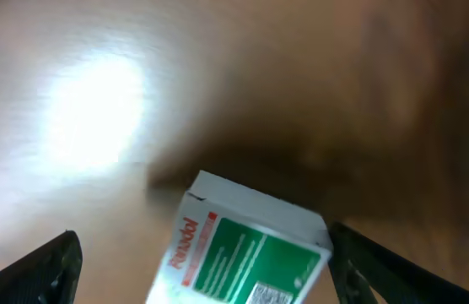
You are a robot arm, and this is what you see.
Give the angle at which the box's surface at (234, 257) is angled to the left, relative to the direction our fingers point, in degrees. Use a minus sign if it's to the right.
8
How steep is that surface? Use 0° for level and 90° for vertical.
7 degrees.
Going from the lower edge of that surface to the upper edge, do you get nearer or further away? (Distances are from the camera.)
Nearer.
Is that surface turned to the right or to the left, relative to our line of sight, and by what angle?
1 degree to the left.
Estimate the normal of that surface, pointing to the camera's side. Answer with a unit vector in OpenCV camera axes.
[-0.01, 0.23, -0.97]
